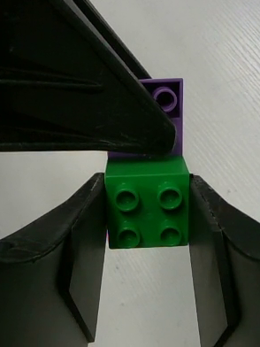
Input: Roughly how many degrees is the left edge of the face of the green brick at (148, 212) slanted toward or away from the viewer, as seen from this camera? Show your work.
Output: Normal (right, down, forward): x=-0.05, y=0.31, z=-0.95
Result: 0 degrees
